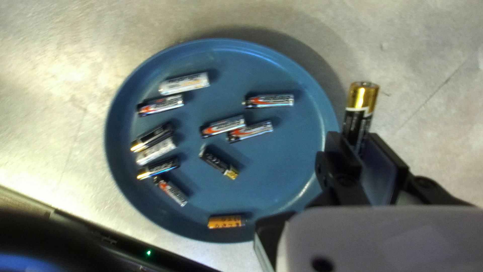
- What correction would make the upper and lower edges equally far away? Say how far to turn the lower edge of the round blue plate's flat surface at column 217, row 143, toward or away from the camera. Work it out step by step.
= Normal (right, down, forward): x=0.01, y=0.46, z=-0.89
Result: turn it 29 degrees toward the camera
